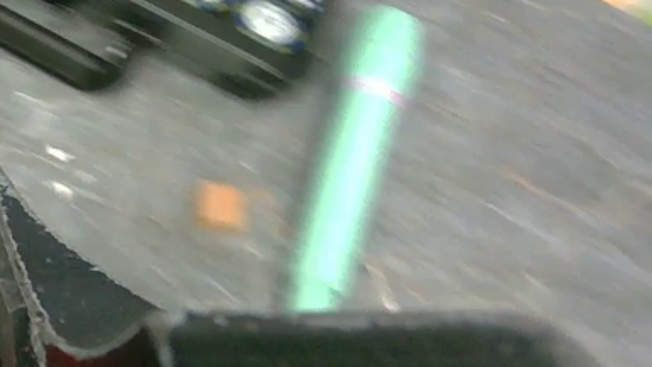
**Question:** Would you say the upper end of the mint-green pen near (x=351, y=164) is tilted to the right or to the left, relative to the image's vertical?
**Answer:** right

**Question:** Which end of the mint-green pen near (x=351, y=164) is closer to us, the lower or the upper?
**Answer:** lower

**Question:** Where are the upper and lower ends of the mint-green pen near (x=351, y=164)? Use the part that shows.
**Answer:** (x=399, y=9) and (x=303, y=314)

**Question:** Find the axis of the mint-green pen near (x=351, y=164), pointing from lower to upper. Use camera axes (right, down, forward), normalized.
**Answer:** x=0.28, y=-0.88, z=0.38

